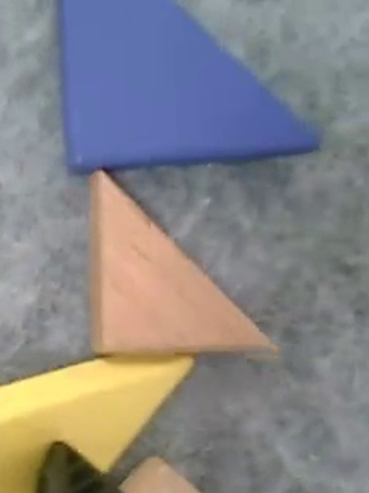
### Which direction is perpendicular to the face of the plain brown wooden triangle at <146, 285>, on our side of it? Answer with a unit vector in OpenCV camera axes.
[0.34, -0.04, -0.94]

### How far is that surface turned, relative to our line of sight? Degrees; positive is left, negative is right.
-17

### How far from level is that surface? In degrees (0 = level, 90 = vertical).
1 deg

